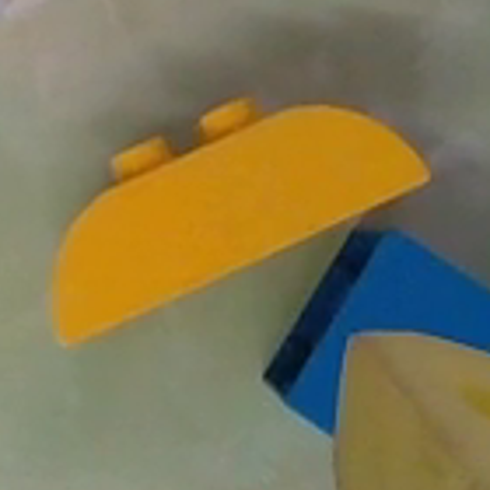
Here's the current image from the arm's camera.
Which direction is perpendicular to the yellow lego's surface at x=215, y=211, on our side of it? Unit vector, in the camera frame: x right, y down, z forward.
x=0.09, y=0.03, z=-0.99
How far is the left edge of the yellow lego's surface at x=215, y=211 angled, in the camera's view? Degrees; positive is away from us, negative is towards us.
-4
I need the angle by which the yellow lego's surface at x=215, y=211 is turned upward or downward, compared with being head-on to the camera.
1° downward.
